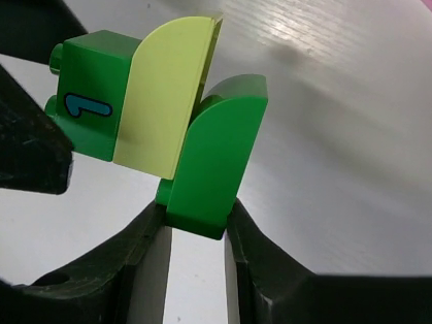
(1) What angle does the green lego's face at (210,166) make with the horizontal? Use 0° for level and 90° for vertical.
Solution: 18 degrees.
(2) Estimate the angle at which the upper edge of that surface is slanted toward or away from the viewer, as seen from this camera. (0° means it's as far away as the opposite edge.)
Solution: Toward the viewer by 25 degrees.
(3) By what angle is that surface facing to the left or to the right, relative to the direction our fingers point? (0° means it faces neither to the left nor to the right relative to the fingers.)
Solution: To the left by 4 degrees.
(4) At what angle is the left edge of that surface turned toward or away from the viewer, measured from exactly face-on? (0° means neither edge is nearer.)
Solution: Away from the viewer by 5 degrees.
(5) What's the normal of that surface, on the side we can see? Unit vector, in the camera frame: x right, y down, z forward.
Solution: [-0.07, 0.41, -0.91]
